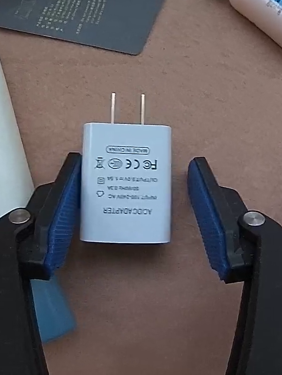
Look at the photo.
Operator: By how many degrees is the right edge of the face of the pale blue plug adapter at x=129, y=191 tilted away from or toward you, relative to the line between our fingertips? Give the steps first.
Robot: Normal (right, down, forward): (0.04, 0.01, -1.00)
Line between the fingertips: (1.00, 0.00, 0.03)
Result: 1° away from me
